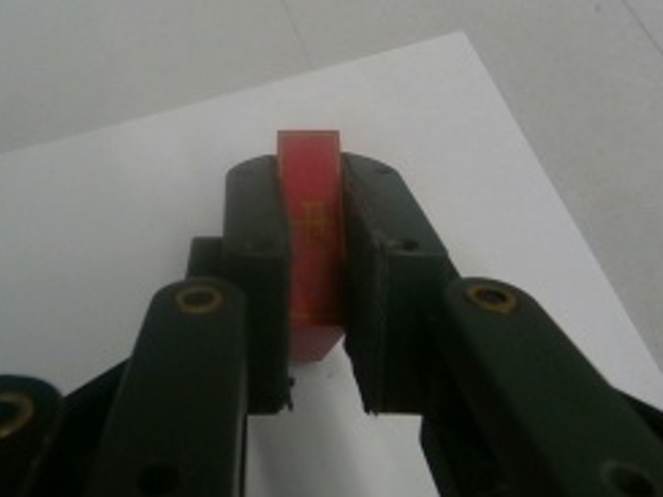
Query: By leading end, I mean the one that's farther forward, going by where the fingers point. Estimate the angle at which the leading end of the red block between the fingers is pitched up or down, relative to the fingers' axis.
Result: Up by 44°
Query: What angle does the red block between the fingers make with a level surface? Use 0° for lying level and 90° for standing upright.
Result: 3°
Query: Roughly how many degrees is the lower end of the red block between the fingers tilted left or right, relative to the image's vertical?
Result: Right by 4°
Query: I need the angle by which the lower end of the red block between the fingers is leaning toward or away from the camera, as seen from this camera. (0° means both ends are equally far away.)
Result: Toward by 22°
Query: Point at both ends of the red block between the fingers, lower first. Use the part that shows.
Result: (323, 359) and (307, 130)
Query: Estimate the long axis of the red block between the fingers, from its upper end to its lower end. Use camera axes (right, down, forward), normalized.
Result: (0.07, 0.93, -0.36)
